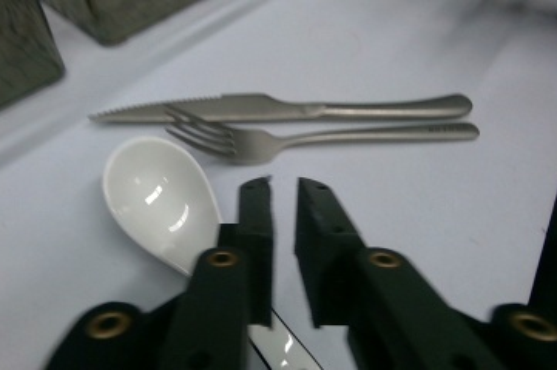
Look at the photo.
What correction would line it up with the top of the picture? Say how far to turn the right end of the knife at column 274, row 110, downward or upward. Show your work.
Ends: right column 471, row 111; left column 89, row 110
Result: 0°

